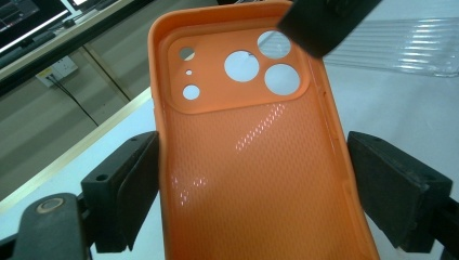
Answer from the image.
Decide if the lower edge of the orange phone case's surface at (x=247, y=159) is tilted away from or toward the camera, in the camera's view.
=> toward the camera
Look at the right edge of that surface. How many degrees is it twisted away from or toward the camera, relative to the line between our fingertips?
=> away from the camera by 1°
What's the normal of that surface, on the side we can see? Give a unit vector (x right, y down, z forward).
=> x=0.01, y=-0.26, z=-0.96
